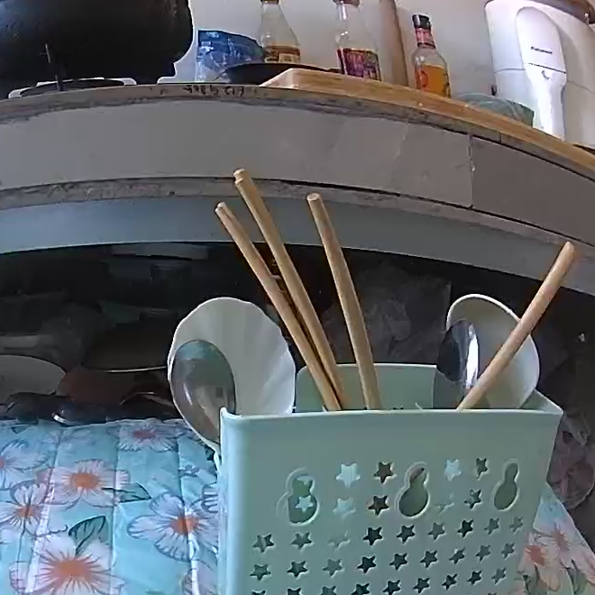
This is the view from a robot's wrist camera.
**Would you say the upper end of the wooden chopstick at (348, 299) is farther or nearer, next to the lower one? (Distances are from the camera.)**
nearer

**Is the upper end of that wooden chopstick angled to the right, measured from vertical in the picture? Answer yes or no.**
no

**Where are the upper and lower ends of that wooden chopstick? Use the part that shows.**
(312, 193) and (374, 409)

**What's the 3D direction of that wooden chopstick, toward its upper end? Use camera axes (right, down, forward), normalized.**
x=-0.27, y=-0.80, z=-0.53

